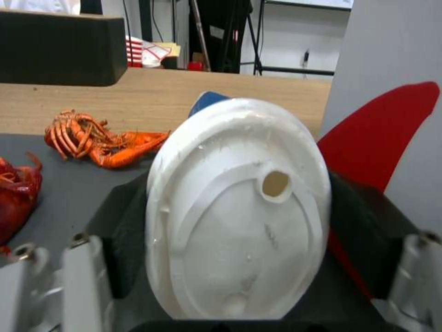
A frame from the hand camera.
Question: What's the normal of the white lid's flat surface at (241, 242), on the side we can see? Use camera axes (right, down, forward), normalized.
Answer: (0.16, 0.34, -0.93)

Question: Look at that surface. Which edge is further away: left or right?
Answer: the right edge

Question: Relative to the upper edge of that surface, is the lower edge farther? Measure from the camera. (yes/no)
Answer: yes

